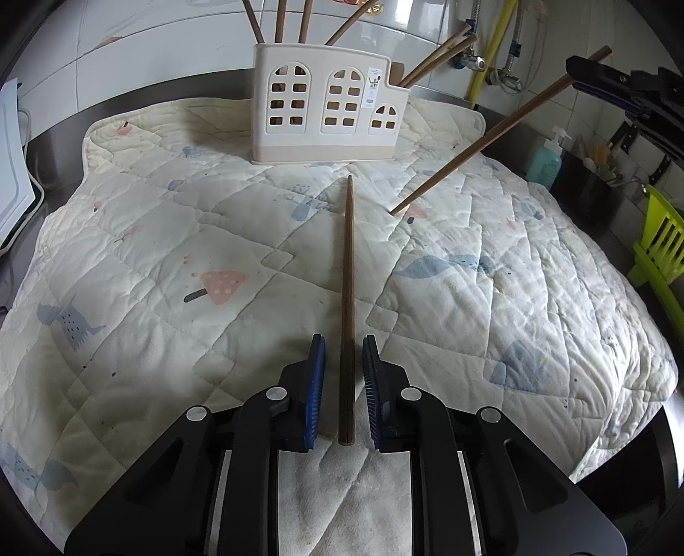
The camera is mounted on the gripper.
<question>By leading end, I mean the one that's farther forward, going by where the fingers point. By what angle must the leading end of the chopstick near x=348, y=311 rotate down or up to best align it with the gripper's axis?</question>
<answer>turn it down by 31°</answer>
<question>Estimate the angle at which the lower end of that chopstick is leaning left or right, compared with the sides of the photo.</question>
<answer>left by 1°</answer>
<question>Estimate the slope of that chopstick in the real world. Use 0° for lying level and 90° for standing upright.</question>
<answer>1°</answer>
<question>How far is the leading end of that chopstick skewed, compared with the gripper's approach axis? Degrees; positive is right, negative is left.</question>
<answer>1</answer>
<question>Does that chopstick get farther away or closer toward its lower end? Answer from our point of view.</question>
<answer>closer</answer>
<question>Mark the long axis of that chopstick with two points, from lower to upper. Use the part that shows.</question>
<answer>x=346, y=445 and x=349, y=175</answer>
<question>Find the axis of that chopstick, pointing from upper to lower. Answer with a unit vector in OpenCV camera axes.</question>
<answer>x=-0.02, y=0.73, z=-0.68</answer>
